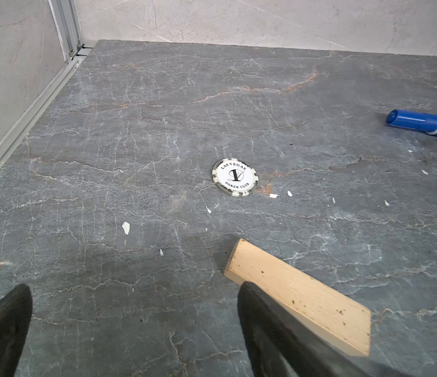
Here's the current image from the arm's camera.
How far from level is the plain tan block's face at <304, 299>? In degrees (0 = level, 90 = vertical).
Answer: 3 degrees
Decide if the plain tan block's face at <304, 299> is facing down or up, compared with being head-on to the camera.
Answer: Up
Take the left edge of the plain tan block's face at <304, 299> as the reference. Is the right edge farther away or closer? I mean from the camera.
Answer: Farther away
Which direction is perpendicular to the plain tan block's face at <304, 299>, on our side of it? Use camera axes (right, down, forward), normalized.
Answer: x=0.27, y=-0.53, z=-0.80
